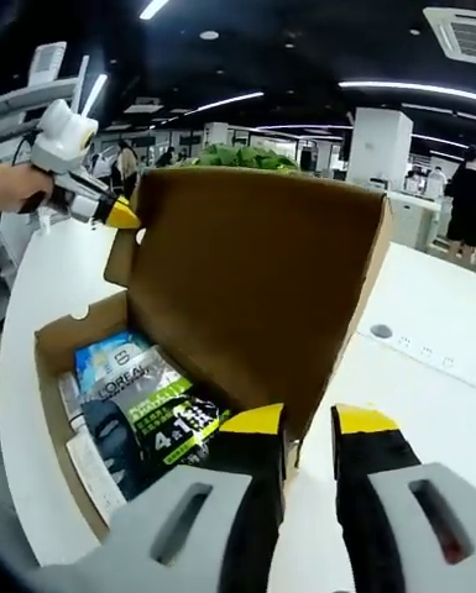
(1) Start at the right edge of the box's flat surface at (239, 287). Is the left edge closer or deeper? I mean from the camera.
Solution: deeper
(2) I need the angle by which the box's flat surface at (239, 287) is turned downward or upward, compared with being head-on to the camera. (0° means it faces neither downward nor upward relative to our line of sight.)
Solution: up by 4 degrees
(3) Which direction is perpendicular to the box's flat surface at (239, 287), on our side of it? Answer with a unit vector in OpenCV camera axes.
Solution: [-0.69, -0.02, -0.72]
